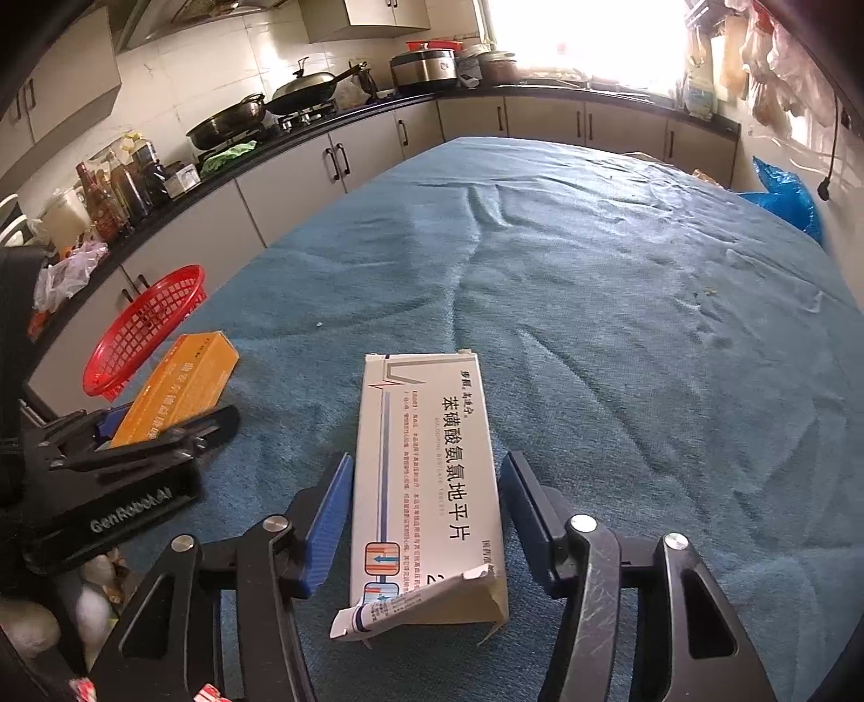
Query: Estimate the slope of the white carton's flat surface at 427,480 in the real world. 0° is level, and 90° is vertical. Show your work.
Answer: Normal (right, down, forward): x=-0.07, y=-0.68, z=-0.73
Up: x=-0.14, y=-0.67, z=-0.73
Result: 4 deg
